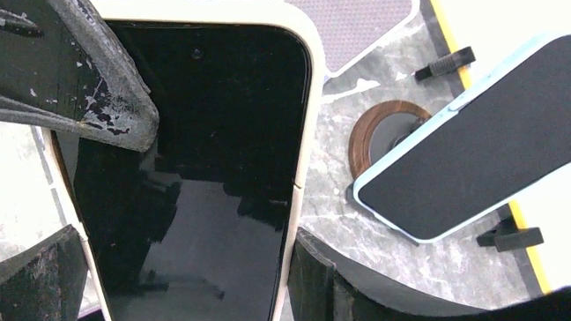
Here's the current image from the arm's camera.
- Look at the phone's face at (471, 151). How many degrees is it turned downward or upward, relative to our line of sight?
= down by 35°
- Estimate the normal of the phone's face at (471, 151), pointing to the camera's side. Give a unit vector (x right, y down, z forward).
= [-0.13, 0.57, -0.81]
